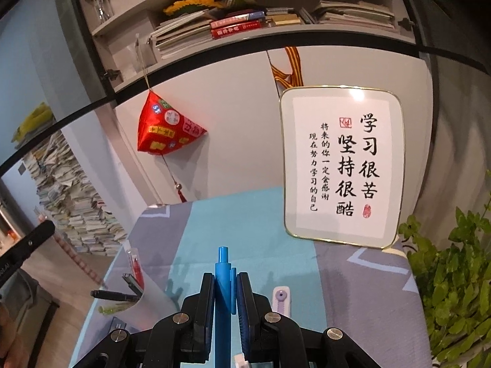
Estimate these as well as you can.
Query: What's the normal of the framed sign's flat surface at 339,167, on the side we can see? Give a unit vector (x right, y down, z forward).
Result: [-0.43, 0.16, -0.89]
